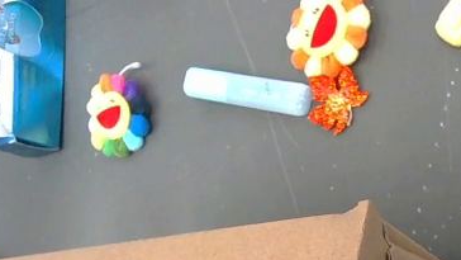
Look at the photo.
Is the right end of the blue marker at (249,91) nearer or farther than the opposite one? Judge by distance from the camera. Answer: nearer
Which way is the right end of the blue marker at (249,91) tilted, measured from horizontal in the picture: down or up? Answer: down
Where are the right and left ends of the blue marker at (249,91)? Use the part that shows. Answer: (310,102) and (184,80)
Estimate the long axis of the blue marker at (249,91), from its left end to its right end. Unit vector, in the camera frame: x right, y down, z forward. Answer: (0.74, 0.13, -0.66)
